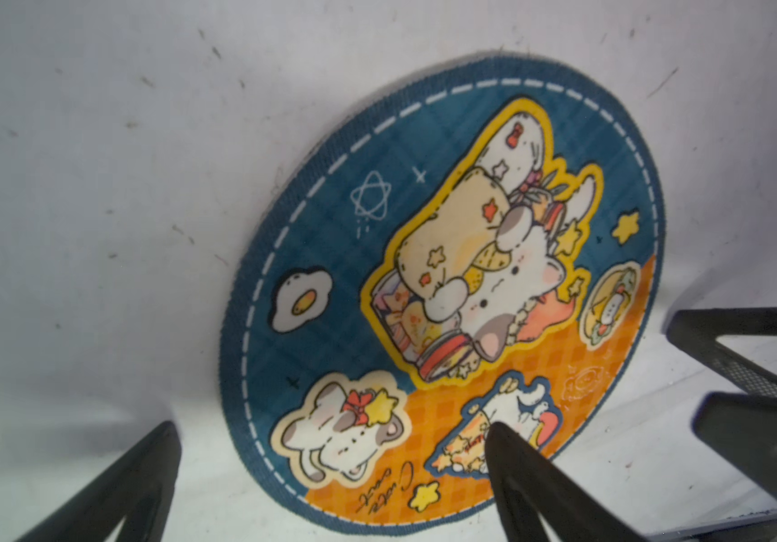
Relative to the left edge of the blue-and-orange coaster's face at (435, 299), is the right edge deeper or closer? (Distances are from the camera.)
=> deeper
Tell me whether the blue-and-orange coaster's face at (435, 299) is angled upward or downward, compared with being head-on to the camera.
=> down
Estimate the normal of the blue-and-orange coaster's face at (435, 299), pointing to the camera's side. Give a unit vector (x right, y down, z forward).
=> (0.40, 0.32, -0.86)
